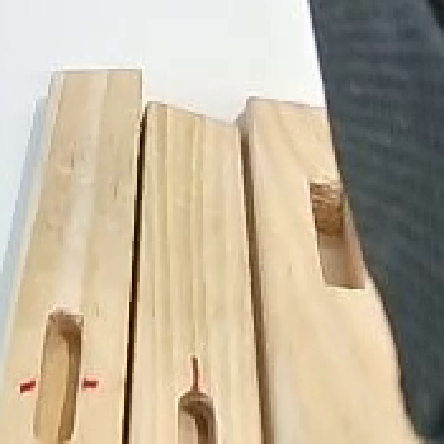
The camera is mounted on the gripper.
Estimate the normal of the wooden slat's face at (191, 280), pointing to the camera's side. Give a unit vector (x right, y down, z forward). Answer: x=0.18, y=-0.53, z=-0.83
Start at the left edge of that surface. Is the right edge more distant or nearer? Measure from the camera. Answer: More distant
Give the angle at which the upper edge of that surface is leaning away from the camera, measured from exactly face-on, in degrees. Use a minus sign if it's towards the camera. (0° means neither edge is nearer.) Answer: 29
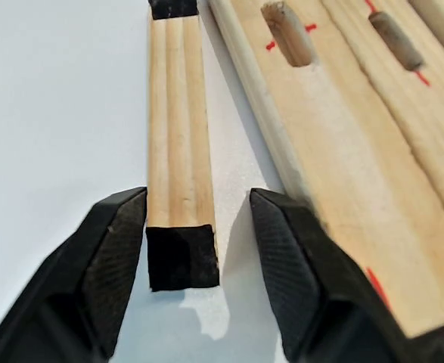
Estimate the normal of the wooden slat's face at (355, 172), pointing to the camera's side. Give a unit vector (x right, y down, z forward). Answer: x=0.10, y=-0.33, z=-0.94
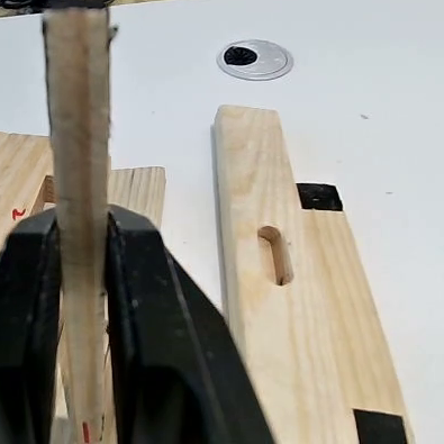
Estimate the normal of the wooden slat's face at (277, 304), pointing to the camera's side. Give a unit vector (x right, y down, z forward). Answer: x=0.24, y=-0.54, z=-0.80
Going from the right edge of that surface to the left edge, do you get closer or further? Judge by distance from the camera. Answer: Closer
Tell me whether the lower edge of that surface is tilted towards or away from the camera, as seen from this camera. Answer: Towards the camera
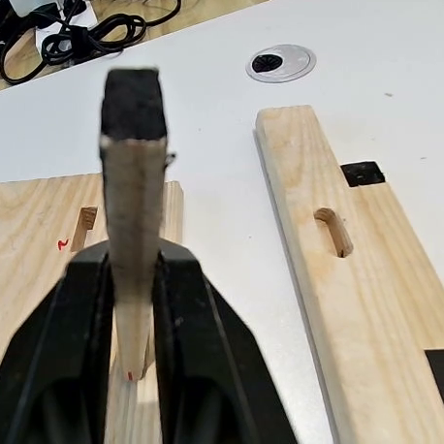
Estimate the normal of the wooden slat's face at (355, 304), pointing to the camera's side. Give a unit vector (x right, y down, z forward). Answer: x=0.05, y=-0.55, z=-0.83
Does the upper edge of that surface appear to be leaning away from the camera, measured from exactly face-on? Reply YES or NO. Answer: YES
